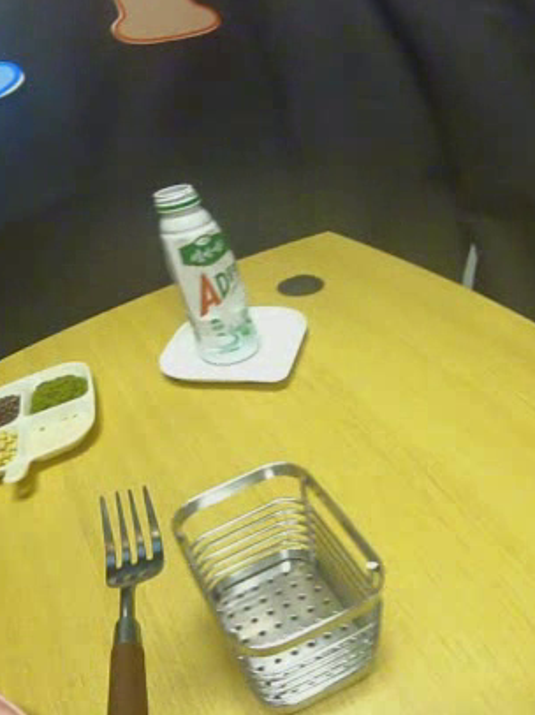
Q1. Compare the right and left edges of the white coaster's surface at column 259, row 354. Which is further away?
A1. The left edge.

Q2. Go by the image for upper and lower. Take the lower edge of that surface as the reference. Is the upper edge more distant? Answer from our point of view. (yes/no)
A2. Yes.

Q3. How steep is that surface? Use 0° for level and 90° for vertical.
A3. 1 degree.

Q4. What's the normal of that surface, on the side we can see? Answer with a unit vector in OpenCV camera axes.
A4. x=-0.20, y=-0.80, z=-0.56

